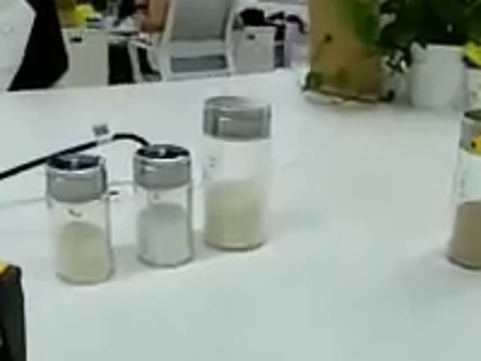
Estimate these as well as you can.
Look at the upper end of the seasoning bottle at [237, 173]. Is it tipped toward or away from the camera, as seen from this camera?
toward the camera
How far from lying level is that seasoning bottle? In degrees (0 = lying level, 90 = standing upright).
89 deg
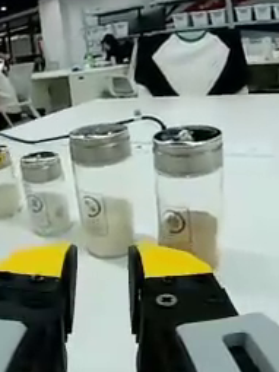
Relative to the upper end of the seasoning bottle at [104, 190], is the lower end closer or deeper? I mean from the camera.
deeper
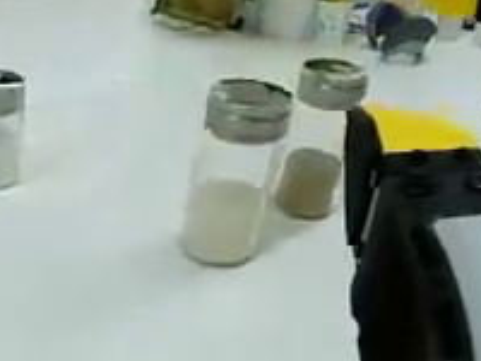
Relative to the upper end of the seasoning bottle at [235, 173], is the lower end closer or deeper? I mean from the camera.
deeper
